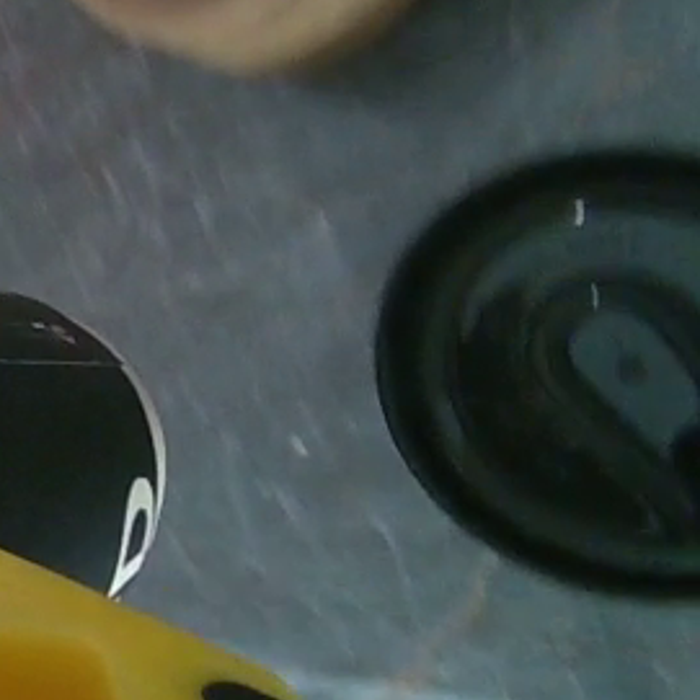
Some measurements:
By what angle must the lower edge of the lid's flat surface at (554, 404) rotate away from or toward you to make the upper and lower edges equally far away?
Turn it 6 degrees toward me.
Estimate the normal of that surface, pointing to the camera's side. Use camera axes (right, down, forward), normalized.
x=-0.22, y=0.06, z=-0.97
